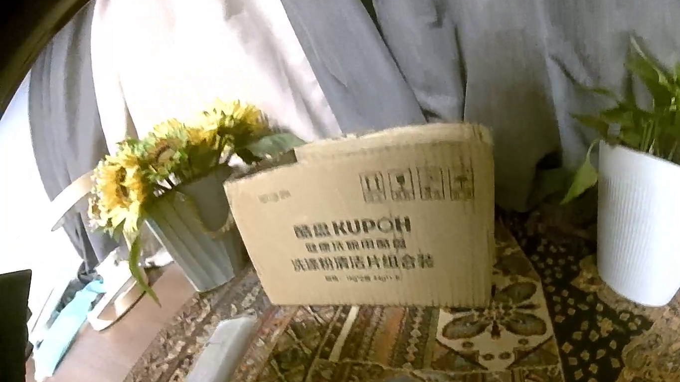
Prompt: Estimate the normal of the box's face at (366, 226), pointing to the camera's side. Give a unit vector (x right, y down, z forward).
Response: x=-0.34, y=0.35, z=-0.87

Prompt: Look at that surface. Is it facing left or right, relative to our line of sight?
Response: Left

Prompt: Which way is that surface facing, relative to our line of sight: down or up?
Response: Down

